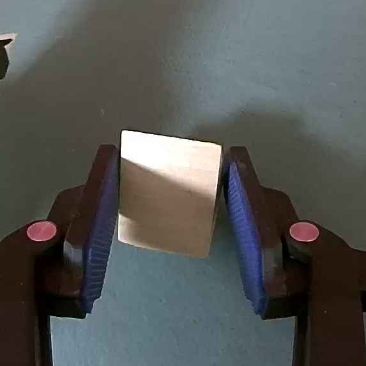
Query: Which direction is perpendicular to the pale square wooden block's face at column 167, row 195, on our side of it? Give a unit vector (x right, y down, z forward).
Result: (-0.21, 0.38, -0.90)
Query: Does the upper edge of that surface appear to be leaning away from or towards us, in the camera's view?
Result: Towards us.
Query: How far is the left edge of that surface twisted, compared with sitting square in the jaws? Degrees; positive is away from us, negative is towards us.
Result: 14
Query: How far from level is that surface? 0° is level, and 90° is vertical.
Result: 47°.
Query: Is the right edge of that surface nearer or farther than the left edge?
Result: Nearer.
